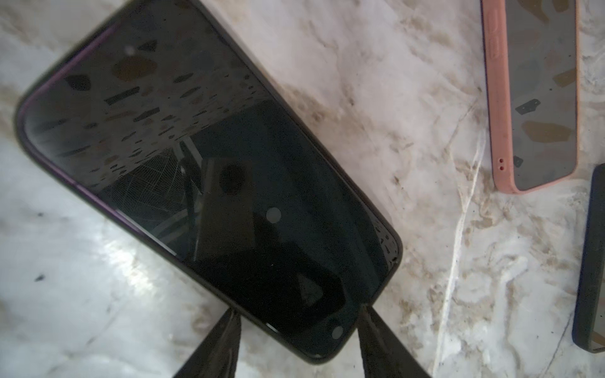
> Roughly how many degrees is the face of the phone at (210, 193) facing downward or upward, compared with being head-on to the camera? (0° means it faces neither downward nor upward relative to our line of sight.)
3 deg down
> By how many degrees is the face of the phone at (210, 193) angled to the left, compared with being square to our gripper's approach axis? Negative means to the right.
-16
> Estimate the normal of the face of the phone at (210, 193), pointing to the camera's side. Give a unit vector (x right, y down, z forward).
(0.29, 0.03, -0.96)
